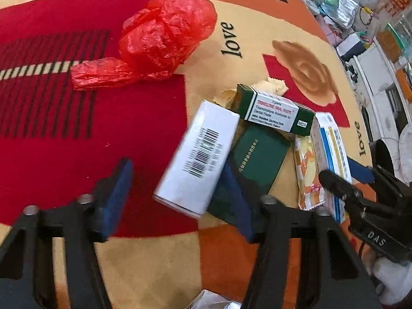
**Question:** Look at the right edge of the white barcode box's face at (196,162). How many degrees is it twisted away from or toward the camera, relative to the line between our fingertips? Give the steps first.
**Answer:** Normal (right, down, forward): [0.18, -0.28, -0.94]
Line between the fingertips: [0.99, -0.01, 0.16]
Result: 2° away from the camera

